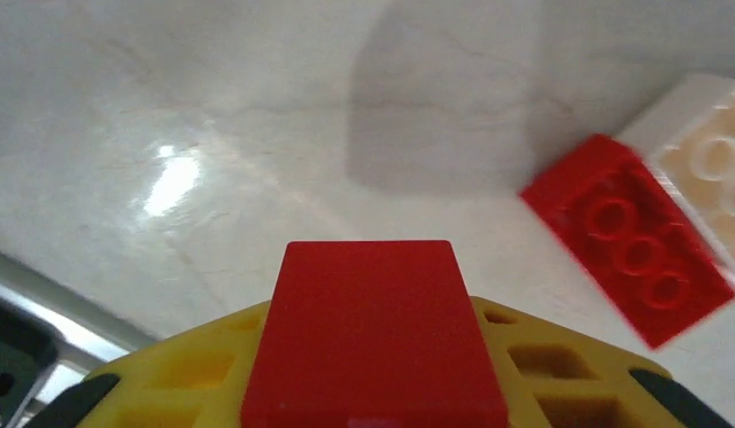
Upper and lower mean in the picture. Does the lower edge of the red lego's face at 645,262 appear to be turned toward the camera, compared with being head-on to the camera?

Nope

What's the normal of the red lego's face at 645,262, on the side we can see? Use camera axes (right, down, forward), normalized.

[0.05, 0.39, -0.92]

